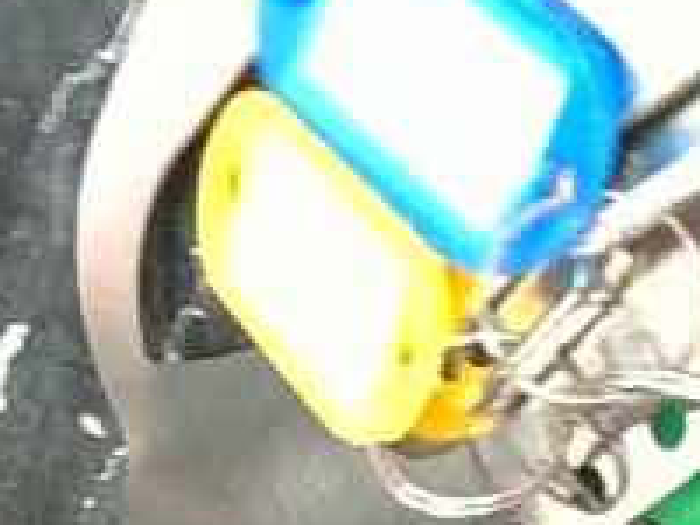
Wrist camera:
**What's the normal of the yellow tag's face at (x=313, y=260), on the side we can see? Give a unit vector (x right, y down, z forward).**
(-0.73, 0.05, -0.69)

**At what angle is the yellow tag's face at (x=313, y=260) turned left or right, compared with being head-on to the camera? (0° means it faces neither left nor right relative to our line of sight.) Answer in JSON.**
{"direction": "left", "degrees": 48}

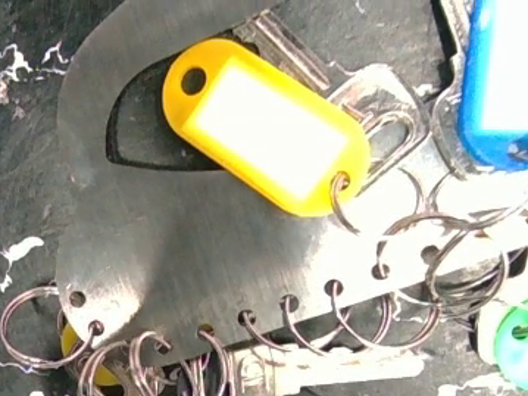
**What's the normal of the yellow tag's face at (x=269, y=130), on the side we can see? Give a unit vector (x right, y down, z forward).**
(-0.13, -0.07, -0.99)

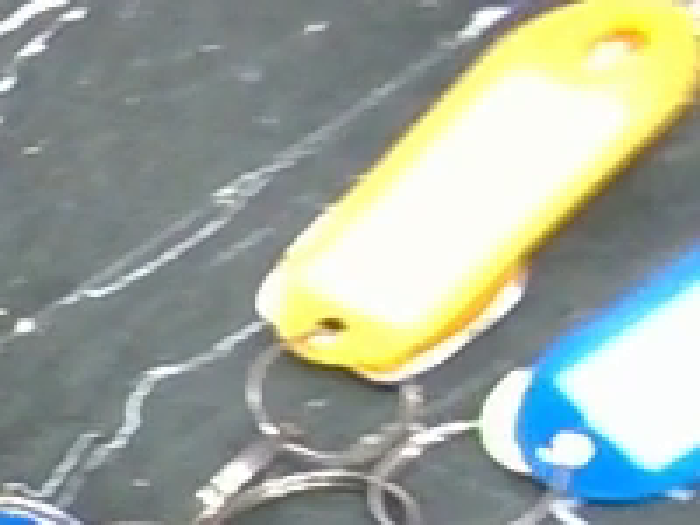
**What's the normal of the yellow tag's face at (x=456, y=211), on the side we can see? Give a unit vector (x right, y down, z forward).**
(-0.13, -0.42, -0.90)

